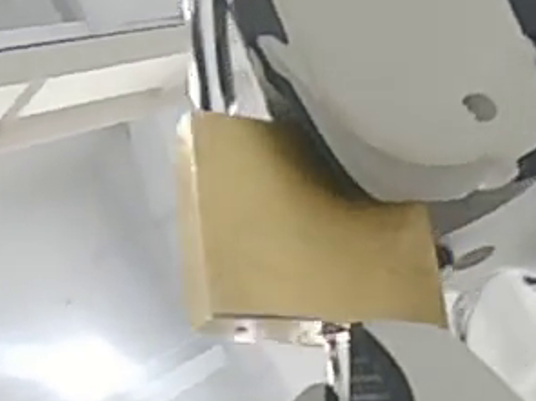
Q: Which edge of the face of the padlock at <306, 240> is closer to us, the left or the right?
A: the left edge
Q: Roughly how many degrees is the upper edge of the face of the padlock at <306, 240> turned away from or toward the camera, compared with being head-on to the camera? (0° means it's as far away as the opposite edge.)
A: 26 degrees away from the camera
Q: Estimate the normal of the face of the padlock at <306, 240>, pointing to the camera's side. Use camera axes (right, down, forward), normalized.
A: [0.28, -0.45, -0.85]
